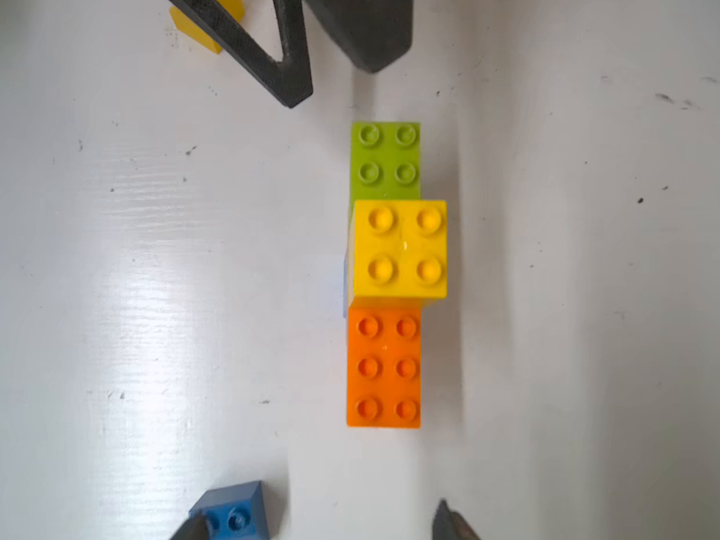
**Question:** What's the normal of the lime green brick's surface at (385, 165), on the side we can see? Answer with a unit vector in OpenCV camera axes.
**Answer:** x=0.17, y=-0.16, z=-0.97

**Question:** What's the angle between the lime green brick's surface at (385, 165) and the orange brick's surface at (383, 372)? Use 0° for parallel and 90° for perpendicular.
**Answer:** 3 deg

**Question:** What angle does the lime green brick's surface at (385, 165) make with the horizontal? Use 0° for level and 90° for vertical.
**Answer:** 3 deg

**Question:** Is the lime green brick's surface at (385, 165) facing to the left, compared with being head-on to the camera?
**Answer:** no

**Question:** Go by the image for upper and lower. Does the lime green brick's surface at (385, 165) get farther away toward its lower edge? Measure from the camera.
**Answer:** no

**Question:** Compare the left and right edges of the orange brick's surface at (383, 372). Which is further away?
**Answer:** the right edge

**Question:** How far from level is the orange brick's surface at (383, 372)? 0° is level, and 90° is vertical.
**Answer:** 2 deg

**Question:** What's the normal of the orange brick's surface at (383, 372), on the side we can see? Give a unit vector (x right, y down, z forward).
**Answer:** x=0.12, y=-0.14, z=-0.98

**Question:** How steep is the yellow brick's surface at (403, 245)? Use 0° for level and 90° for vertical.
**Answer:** 4 deg

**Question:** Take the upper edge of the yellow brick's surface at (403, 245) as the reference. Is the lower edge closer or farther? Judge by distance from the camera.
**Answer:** closer

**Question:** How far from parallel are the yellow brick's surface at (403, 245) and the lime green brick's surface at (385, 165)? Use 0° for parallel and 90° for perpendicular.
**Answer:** 3 deg

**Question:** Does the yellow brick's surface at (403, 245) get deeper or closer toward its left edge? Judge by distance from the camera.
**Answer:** closer

